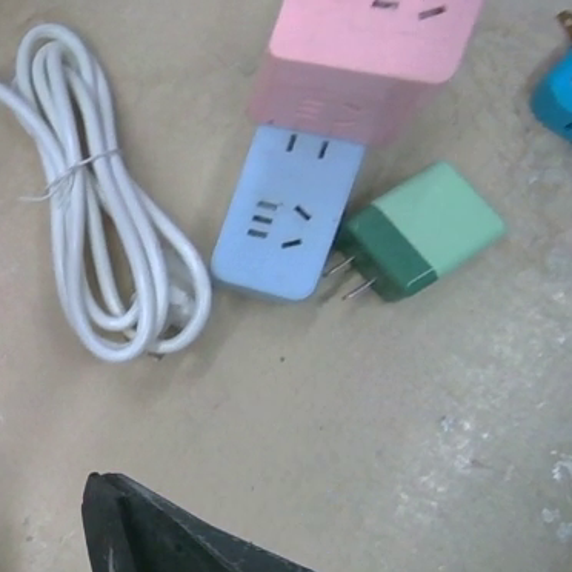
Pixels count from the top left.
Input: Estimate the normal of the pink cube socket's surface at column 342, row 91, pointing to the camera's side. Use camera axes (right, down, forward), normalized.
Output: (-0.29, 0.93, -0.22)
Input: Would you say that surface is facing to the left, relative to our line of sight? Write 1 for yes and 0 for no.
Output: 1
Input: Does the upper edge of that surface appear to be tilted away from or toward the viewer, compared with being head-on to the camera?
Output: toward
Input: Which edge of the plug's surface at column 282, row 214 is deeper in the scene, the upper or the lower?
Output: upper
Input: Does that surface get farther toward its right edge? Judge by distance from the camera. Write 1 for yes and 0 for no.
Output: 1
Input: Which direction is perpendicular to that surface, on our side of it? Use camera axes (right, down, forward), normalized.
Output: (0.18, -0.16, -0.97)
